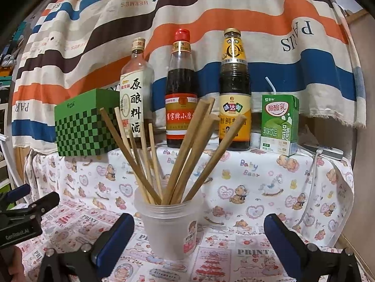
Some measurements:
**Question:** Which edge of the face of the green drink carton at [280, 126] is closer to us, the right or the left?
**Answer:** Right

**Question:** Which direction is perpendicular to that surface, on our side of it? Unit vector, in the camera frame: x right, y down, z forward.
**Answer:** x=-0.86, y=0.06, z=-0.51

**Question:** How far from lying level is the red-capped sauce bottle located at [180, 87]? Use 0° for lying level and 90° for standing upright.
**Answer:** 87 deg

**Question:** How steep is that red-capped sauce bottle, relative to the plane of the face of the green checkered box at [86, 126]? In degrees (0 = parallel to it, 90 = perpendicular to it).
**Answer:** 7 deg

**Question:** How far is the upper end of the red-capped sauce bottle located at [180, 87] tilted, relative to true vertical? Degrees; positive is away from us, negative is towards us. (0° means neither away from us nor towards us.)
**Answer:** 3

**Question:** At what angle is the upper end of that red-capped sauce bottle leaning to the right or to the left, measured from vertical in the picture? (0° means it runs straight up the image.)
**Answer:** 3 deg right

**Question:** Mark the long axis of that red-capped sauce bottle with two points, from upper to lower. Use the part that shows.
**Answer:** [184, 28] and [178, 147]

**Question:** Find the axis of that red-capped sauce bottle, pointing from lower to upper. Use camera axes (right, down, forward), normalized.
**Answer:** x=0.02, y=-1.00, z=-0.05

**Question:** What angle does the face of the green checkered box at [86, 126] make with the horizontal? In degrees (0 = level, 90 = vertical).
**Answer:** 86 deg

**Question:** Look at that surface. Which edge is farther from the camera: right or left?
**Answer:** Left

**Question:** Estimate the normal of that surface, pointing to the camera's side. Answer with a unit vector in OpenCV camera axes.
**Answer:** x=-0.18, y=0.17, z=-0.97

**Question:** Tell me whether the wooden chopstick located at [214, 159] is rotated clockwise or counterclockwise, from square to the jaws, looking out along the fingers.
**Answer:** CW

